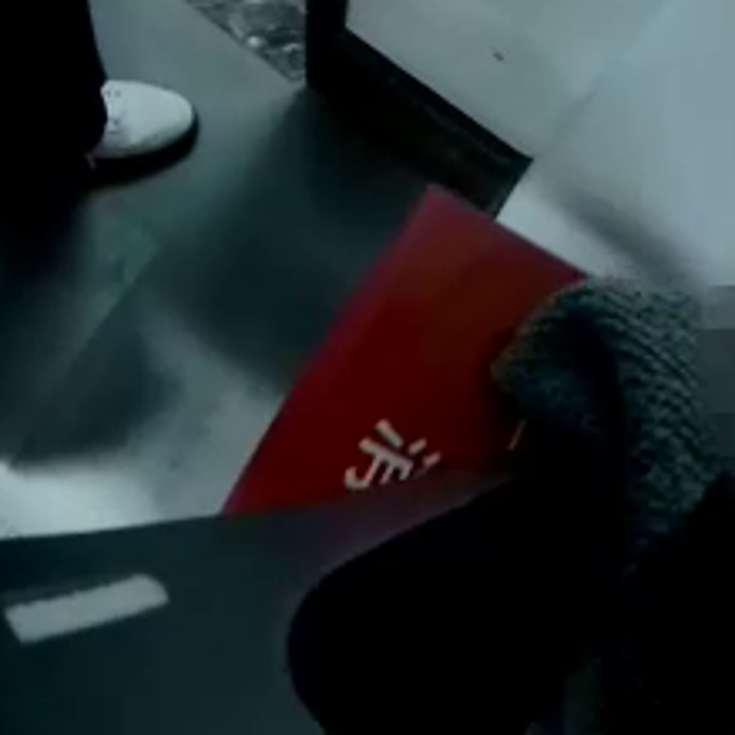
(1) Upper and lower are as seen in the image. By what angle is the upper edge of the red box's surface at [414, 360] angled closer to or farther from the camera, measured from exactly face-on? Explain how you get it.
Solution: Normal (right, down, forward): [0.00, -0.12, -0.99]
Result: Farther from the camera by 8 deg
